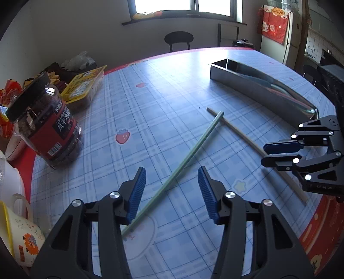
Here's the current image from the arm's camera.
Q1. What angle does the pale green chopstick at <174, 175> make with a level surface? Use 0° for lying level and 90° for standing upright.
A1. 3°.

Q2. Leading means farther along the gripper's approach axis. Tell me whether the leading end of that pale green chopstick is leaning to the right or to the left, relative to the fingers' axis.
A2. Right.

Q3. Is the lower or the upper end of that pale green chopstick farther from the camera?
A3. Upper.

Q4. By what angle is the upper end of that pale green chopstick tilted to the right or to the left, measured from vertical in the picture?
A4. Right by 39°.

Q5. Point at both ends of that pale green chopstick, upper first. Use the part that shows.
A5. <222, 111> and <122, 234>

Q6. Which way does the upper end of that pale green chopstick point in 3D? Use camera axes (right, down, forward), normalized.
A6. (0.61, -0.68, 0.40)

